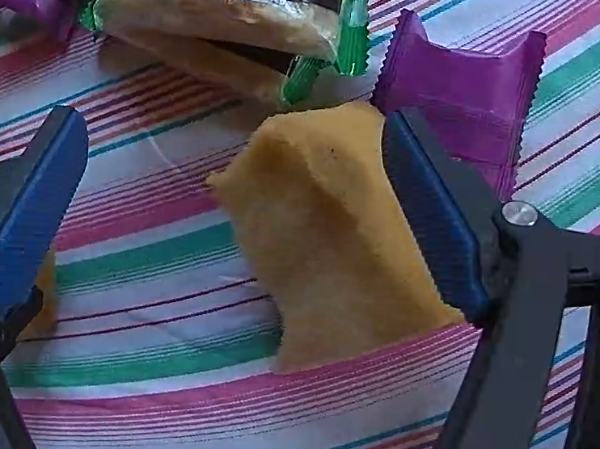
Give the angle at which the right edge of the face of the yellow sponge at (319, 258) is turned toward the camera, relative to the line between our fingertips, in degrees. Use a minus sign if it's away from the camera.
41

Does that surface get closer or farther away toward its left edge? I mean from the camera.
Farther away

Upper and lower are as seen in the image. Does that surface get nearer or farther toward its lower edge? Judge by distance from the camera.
Farther

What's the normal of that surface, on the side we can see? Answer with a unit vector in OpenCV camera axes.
[-0.54, 0.25, -0.80]

